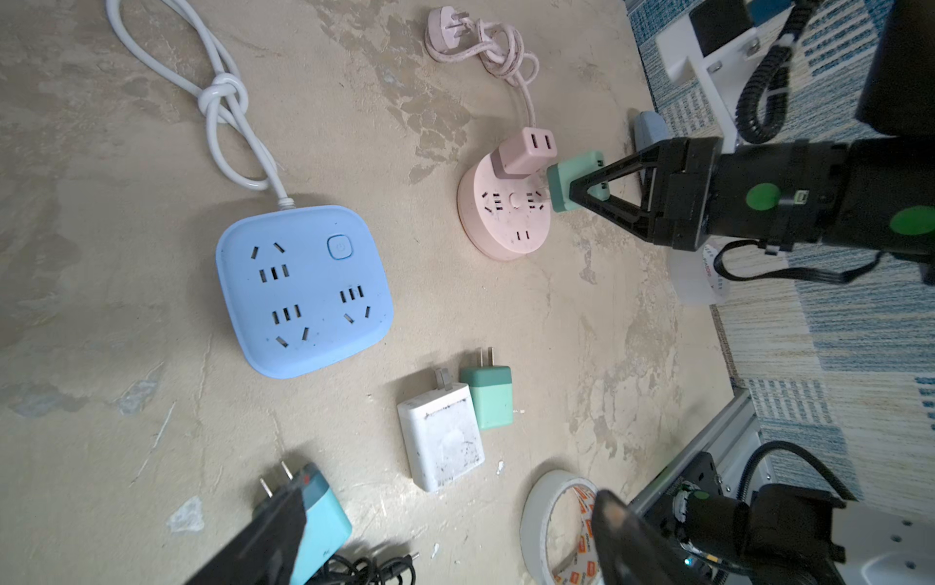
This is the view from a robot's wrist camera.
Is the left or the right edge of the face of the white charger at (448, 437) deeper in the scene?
right

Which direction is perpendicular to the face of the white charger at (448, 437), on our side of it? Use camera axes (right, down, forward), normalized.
x=0.55, y=-0.17, z=-0.82

